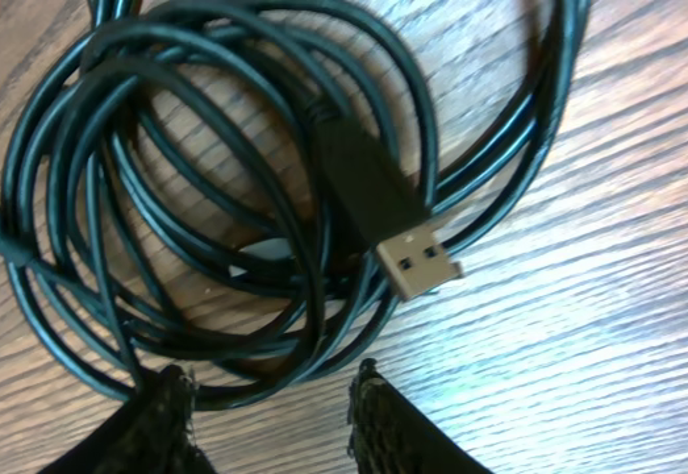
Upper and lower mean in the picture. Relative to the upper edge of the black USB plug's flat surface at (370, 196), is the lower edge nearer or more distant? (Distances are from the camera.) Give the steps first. Normal (right, down, forward): x=-0.06, y=-0.41, z=-0.91
Result: Nearer
